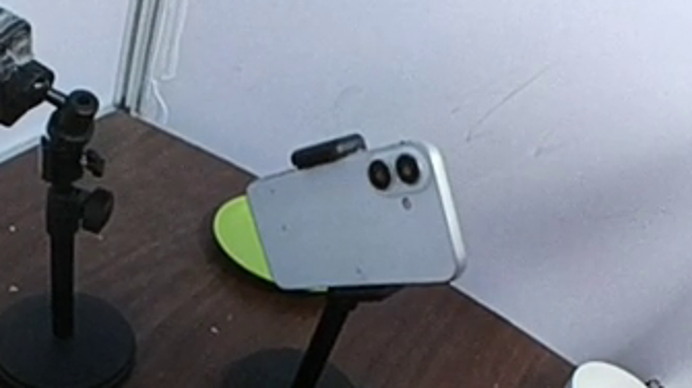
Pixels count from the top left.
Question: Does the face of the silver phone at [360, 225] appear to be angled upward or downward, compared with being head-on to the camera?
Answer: down

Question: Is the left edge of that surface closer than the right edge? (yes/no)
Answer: no

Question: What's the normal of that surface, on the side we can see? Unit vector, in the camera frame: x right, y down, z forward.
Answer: (-0.67, 0.27, -0.69)

